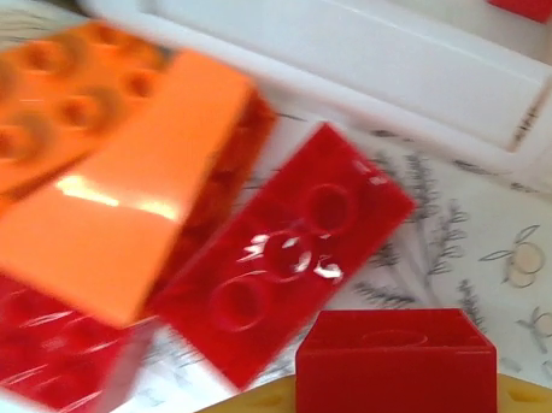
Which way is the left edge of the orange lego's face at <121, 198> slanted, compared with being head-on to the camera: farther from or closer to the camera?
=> Farther.
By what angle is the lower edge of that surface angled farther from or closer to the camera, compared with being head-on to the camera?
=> Closer by 8°.
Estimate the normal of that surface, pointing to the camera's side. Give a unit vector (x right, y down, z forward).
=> [-0.21, -0.10, -0.97]
